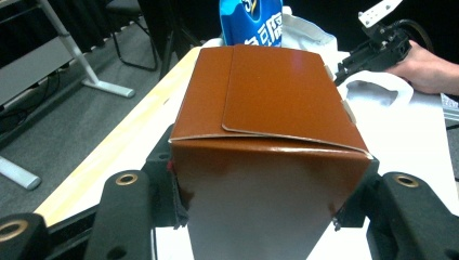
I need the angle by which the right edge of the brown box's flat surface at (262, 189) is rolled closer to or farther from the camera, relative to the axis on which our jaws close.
3° closer.

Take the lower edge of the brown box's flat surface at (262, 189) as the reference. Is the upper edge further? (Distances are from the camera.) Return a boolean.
False

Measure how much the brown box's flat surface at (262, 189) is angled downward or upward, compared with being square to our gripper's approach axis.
21° down.

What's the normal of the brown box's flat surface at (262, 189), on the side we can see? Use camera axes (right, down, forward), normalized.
(-0.05, 0.62, -0.78)

